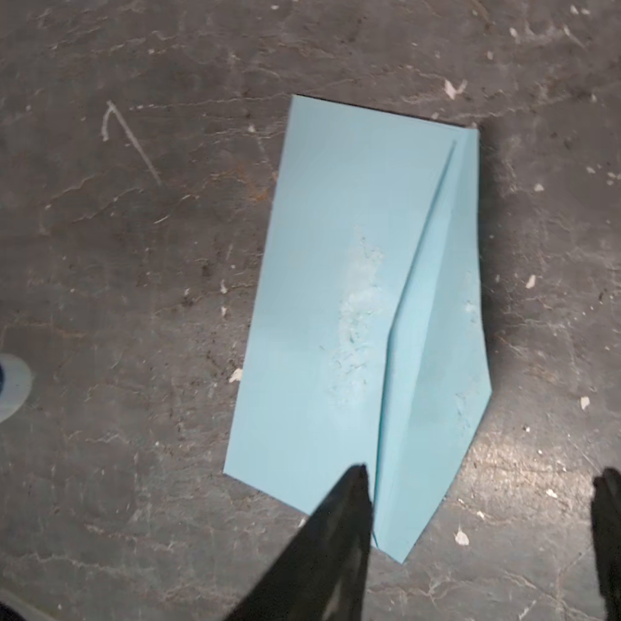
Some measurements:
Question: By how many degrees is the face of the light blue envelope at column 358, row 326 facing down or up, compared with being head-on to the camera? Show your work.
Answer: Normal (right, down, forward): [-0.58, 0.13, -0.80]
Result: 11 degrees down

